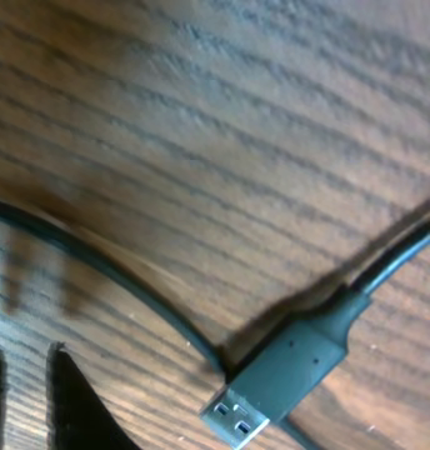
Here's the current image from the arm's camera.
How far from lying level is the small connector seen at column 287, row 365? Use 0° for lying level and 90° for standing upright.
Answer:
12 degrees
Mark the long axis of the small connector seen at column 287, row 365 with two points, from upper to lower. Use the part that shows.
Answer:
column 359, row 290 and column 219, row 436
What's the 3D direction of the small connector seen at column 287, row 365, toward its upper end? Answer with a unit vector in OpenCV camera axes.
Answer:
(0.59, -0.80, 0.01)
